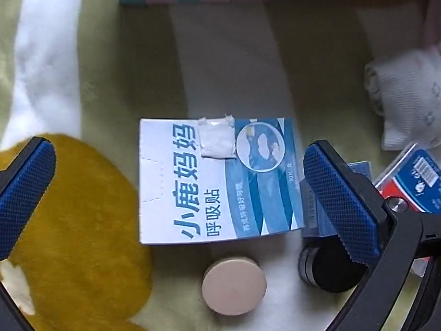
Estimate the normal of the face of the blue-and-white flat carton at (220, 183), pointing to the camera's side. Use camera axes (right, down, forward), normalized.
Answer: (0.24, -0.18, -0.96)
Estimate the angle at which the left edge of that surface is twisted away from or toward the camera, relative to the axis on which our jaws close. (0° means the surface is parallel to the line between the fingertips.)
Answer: 6 deg toward the camera.
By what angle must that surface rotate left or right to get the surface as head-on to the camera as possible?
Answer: Turn it 14 deg left.
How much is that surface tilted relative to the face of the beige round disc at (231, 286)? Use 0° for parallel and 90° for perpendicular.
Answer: 13 deg.
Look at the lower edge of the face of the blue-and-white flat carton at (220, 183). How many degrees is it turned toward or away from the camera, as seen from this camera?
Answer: 7 deg toward the camera.
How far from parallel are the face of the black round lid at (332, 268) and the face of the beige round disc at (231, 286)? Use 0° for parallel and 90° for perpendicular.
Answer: 6 deg.
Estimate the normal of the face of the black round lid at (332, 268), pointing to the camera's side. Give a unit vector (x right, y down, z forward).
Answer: (-0.03, -0.21, -0.98)
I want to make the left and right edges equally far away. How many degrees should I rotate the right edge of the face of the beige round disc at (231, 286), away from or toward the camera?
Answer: Turn it 3 deg toward the camera.
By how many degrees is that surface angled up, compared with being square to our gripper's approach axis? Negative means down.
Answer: 43
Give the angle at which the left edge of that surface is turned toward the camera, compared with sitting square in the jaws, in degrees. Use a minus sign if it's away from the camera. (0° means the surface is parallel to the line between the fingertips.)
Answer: -7
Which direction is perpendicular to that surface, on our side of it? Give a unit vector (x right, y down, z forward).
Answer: (0.01, -0.11, -0.99)
